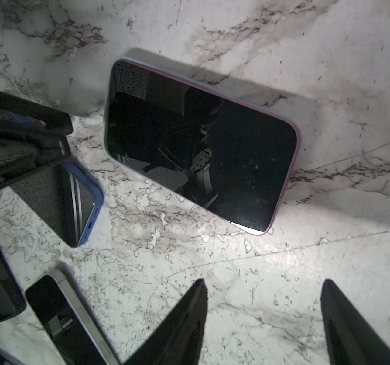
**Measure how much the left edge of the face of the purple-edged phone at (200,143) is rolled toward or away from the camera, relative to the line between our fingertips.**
away by 19 deg

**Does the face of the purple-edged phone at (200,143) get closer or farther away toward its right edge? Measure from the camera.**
closer

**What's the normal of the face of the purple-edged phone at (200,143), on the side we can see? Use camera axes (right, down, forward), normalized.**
x=-0.60, y=0.21, z=-0.77

